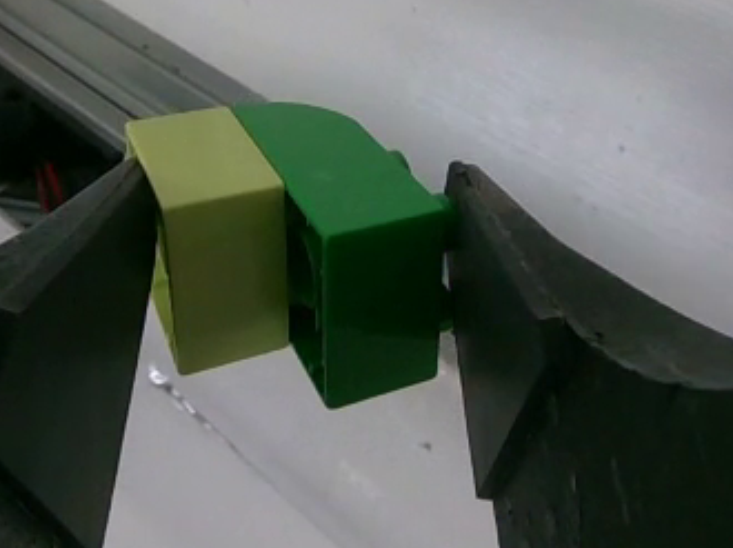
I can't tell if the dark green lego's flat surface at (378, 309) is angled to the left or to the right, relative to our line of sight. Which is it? To the right.
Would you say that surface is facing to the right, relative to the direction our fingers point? Yep.
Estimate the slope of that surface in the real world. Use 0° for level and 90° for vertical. 59 degrees.
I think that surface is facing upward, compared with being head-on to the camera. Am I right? Nope.
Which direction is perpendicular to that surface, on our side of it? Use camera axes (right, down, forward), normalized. [0.35, 0.58, -0.74]
